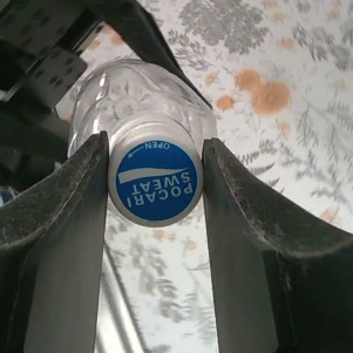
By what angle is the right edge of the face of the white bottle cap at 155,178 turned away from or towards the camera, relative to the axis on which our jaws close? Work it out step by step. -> Normal (right, down, forward): [0.04, 0.37, -0.93]
Line between the fingertips: [1.00, 0.00, 0.03]
Result: Away by 1 degree.
